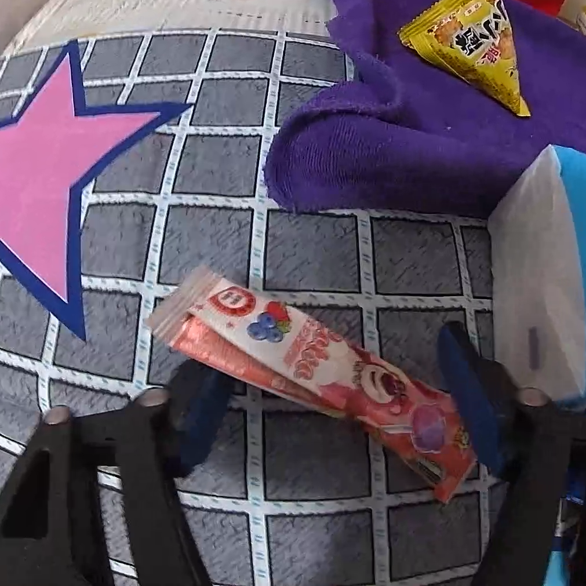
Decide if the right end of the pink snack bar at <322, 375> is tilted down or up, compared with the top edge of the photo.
down
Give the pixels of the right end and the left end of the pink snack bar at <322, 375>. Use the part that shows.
<482, 448> and <173, 282>
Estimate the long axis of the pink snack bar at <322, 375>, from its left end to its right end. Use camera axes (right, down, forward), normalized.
x=0.86, y=0.51, z=0.00
